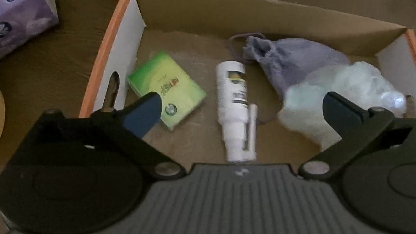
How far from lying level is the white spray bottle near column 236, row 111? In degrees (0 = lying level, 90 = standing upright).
9 degrees.
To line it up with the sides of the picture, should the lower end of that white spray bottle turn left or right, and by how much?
Turn it 7 degrees left.
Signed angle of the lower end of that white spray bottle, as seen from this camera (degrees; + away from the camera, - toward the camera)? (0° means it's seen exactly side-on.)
-7
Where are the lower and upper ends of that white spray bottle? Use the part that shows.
column 243, row 162 and column 230, row 60
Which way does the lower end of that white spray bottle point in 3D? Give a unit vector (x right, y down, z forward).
x=0.08, y=0.99, z=-0.10
